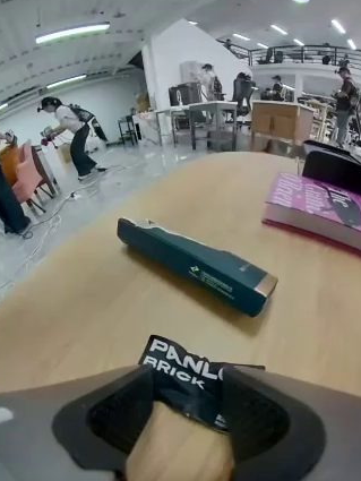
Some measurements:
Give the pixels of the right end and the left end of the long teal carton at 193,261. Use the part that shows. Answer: 269,297 and 115,226
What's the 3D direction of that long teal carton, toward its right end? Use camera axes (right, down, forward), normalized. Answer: x=0.78, y=0.31, z=-0.54
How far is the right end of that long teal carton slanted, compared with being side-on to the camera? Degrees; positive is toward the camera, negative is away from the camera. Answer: 34
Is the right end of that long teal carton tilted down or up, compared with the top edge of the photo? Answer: Down
